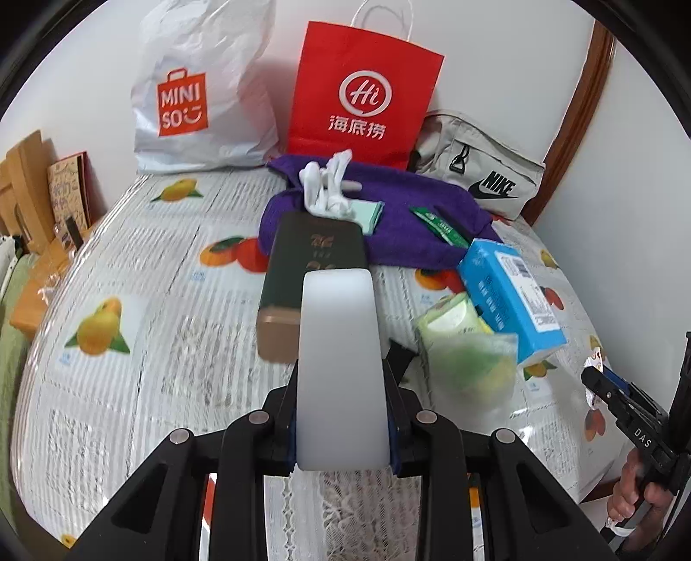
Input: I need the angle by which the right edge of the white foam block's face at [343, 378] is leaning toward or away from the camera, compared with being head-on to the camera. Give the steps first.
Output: Normal (right, down, forward): x=0.03, y=-0.62, z=-0.78
Result: Away from the camera by 2°.
